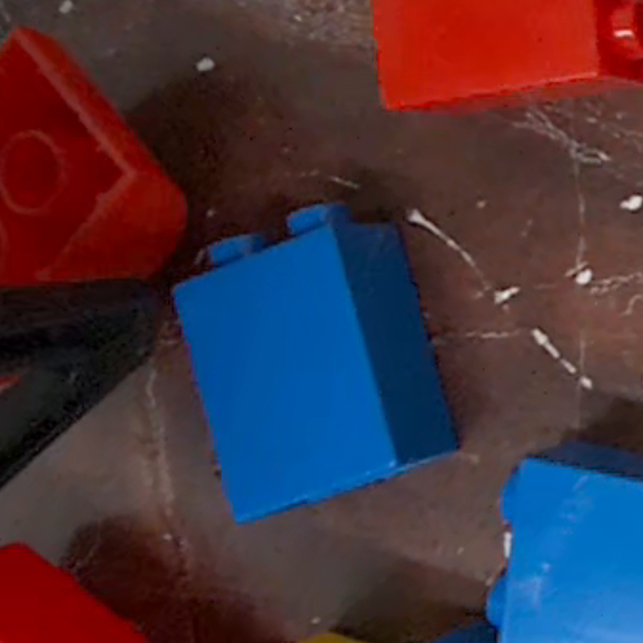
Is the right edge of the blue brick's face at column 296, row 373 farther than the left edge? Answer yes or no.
No.
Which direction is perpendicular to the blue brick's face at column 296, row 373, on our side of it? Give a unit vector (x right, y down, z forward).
x=-0.65, y=0.07, z=-0.76
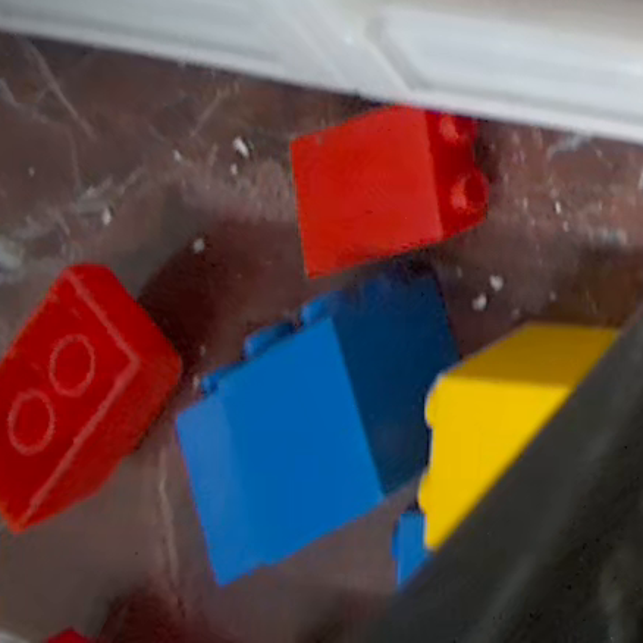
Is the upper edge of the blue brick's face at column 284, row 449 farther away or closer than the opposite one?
Closer.
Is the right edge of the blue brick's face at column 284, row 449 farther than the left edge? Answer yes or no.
No.
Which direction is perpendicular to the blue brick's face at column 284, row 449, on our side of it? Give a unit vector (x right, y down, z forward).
x=-0.73, y=0.39, z=-0.56
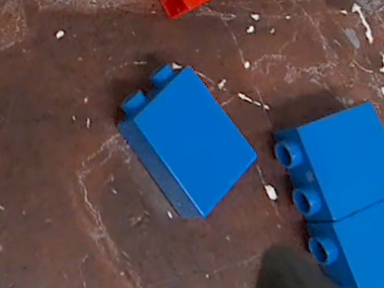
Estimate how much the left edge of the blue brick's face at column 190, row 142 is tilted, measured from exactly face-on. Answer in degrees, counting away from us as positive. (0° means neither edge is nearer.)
-30
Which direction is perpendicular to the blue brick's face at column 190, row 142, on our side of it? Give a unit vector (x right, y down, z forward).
x=0.49, y=-0.11, z=-0.86
